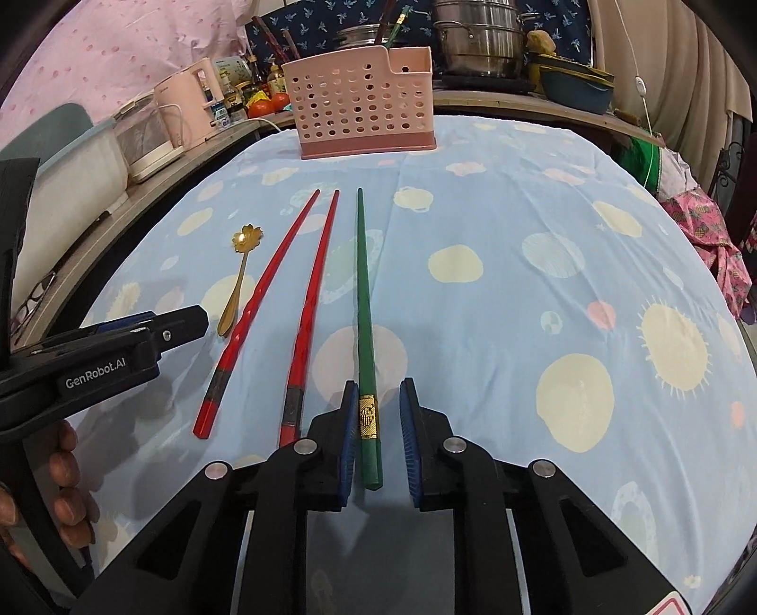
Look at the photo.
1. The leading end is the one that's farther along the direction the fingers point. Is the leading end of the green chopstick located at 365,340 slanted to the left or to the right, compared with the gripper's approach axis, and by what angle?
Left by 5 degrees
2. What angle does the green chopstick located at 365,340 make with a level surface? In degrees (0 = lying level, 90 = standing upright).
1 degree
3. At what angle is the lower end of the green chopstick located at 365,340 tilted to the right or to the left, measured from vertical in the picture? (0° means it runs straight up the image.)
Right by 2 degrees
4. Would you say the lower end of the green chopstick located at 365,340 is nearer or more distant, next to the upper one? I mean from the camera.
Nearer
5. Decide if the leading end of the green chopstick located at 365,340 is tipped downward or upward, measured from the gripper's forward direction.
Up
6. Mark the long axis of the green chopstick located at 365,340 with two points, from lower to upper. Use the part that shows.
373,490 and 360,188
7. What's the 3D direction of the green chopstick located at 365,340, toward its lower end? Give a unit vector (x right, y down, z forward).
x=0.06, y=0.73, z=-0.68
